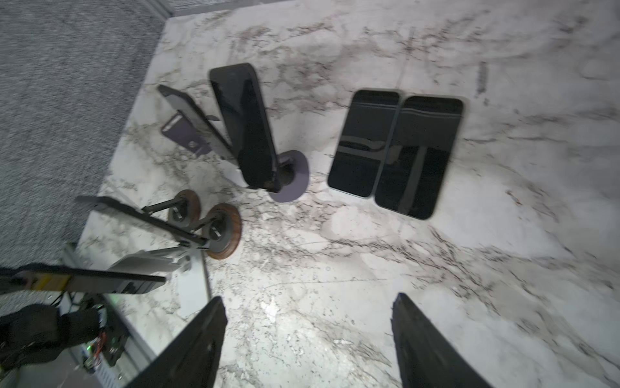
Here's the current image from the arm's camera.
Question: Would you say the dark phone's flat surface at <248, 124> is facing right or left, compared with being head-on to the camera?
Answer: Left

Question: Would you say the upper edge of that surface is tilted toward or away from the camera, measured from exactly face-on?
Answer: Toward

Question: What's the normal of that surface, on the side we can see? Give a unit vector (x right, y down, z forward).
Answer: (-0.47, 0.57, -0.68)

